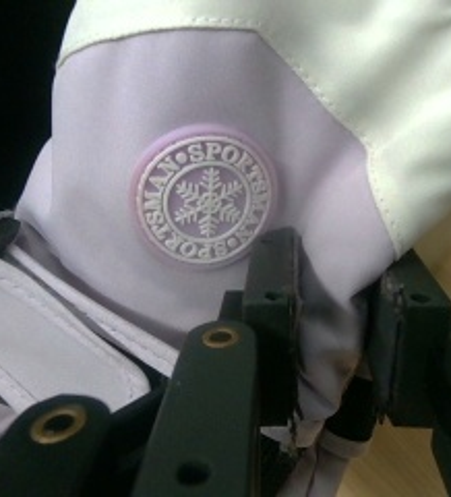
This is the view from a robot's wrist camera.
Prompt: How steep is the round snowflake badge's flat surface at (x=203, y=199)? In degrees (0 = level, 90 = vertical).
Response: 62 deg

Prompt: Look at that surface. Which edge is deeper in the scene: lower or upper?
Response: lower

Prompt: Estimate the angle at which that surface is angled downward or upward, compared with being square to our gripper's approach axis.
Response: 7 deg down

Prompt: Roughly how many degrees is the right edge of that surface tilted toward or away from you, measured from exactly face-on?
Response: 5 deg toward

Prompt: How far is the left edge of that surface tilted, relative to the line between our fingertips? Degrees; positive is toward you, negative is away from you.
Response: 4

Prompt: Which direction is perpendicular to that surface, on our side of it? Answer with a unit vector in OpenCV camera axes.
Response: (-0.04, 0.40, -0.91)

